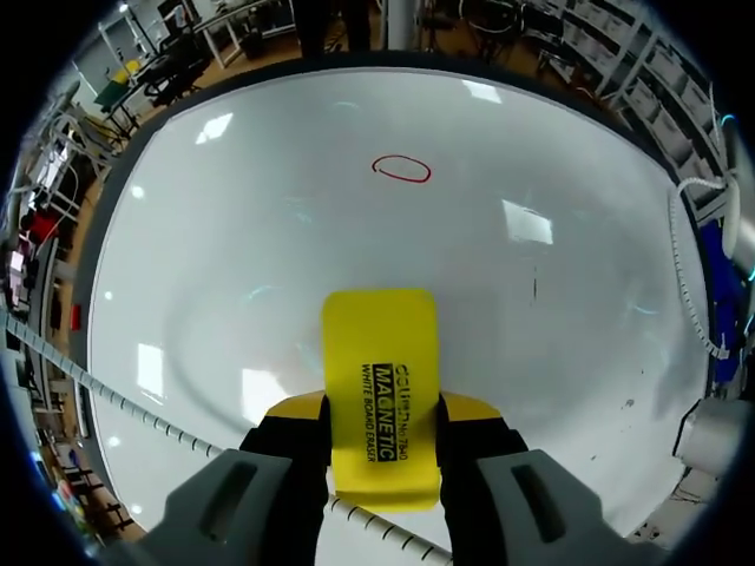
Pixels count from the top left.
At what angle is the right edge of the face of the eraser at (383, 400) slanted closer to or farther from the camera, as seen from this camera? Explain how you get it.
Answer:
Normal (right, down, forward): [-0.03, -0.25, -0.97]
Result: 0 degrees
